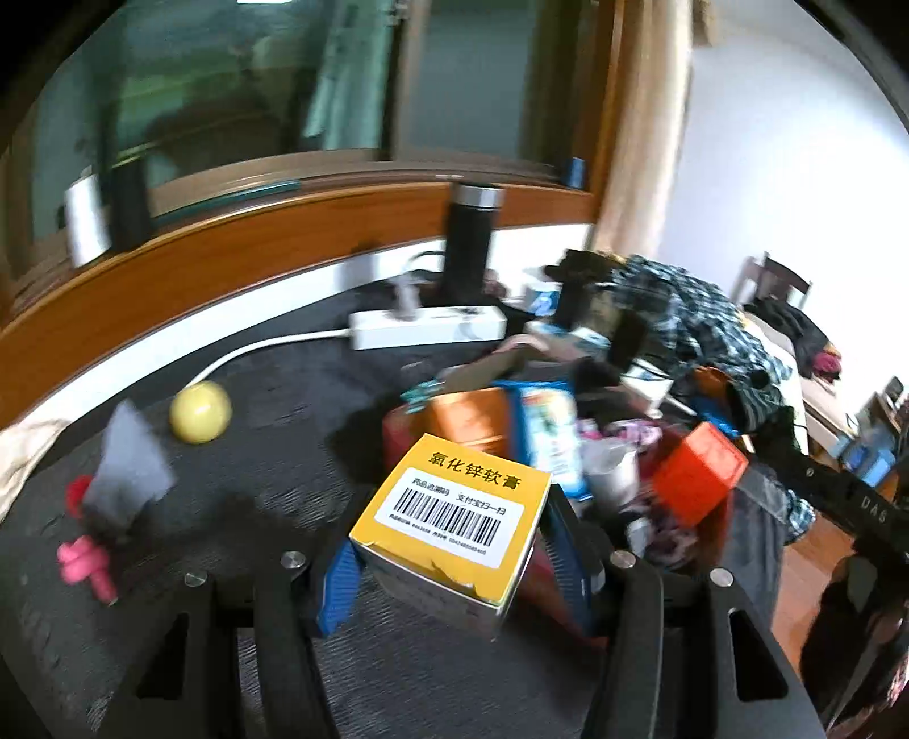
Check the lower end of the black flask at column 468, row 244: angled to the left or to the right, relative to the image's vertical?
Left.
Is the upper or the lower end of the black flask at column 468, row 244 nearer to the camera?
Upper.
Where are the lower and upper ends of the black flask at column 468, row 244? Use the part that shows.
column 458, row 307 and column 478, row 182
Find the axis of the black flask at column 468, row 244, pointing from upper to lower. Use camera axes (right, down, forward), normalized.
(-0.13, 0.81, 0.57)
